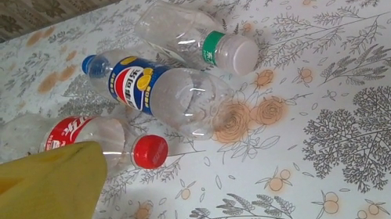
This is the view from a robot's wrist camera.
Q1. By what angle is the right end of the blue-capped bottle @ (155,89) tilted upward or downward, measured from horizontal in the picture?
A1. 23° downward.

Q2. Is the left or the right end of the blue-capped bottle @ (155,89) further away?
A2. The left end.

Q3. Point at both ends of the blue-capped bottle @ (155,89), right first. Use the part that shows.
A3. (221,117) and (84,59)

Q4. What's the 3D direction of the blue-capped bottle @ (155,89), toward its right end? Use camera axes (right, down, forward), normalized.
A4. (0.71, 0.31, -0.63)

